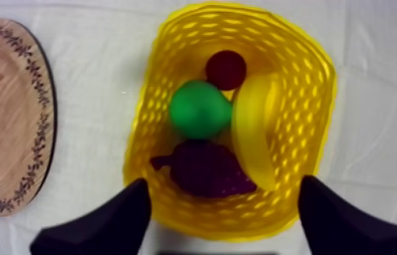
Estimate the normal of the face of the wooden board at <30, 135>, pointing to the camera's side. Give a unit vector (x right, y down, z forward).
[-0.10, 0.03, -0.99]
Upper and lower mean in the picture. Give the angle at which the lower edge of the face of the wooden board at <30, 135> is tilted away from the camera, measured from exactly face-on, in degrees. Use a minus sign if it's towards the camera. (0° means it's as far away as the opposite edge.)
5
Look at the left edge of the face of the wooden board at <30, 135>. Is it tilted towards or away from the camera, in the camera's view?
Away
